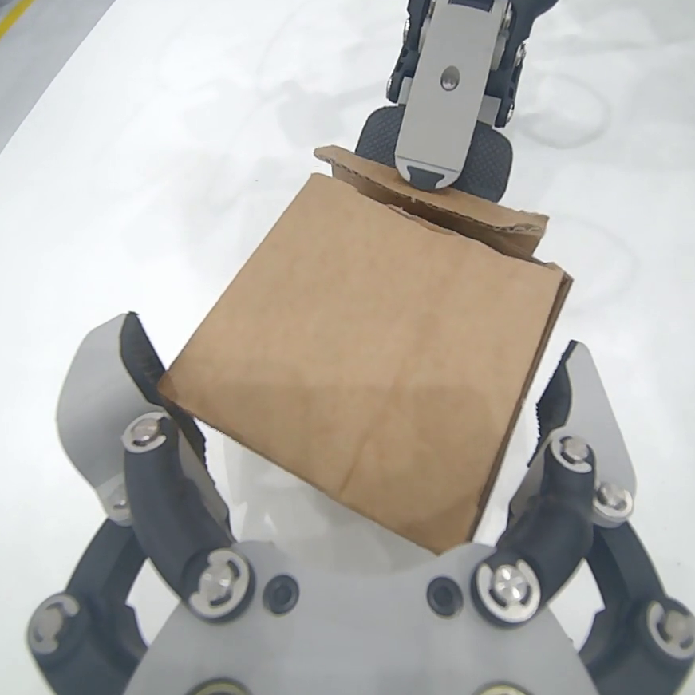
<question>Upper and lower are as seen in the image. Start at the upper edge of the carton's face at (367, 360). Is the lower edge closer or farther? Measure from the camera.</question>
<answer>closer</answer>
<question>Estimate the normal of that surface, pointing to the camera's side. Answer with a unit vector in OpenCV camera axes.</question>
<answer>(-0.04, -0.35, -0.94)</answer>
